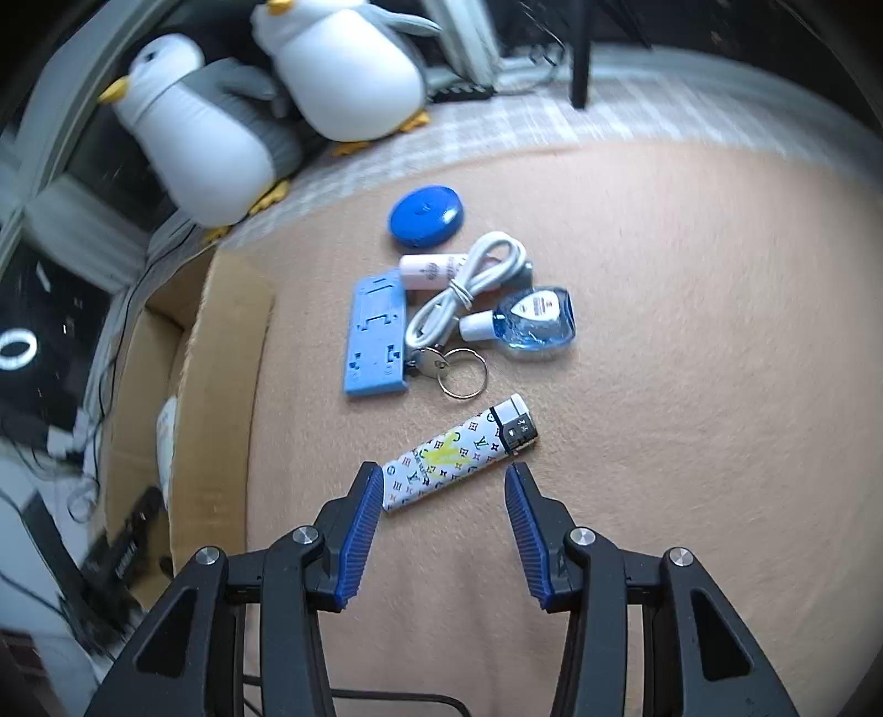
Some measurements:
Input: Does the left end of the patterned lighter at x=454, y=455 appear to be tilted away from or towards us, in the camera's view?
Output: away
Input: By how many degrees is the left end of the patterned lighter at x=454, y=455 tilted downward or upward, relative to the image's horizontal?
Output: down by 28°
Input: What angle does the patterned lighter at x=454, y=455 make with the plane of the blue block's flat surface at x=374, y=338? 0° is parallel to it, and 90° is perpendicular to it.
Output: 2°
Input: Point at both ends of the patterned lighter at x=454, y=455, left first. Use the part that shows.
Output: x=376, y=495 and x=530, y=413
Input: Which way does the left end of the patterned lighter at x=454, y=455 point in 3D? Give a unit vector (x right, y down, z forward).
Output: [-0.85, 0.51, 0.11]
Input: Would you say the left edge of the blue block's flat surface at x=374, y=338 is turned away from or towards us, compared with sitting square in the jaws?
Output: away
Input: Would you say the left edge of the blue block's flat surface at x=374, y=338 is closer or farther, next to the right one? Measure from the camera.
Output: farther
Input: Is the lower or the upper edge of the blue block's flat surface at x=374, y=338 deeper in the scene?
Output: upper
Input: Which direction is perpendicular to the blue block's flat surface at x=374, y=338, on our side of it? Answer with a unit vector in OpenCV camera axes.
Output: [-0.38, -0.40, -0.84]
